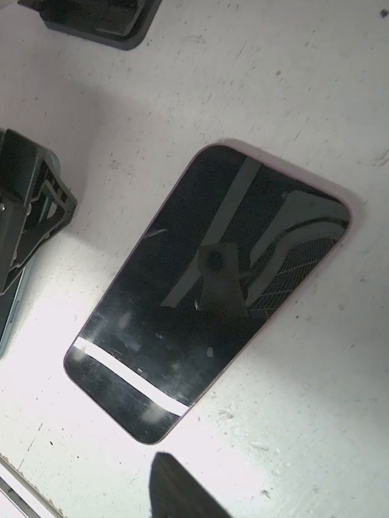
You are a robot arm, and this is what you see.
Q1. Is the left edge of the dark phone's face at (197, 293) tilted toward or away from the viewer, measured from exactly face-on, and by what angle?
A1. 1 degree away

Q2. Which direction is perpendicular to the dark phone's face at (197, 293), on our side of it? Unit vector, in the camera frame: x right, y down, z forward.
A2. (-0.03, -0.01, -1.00)

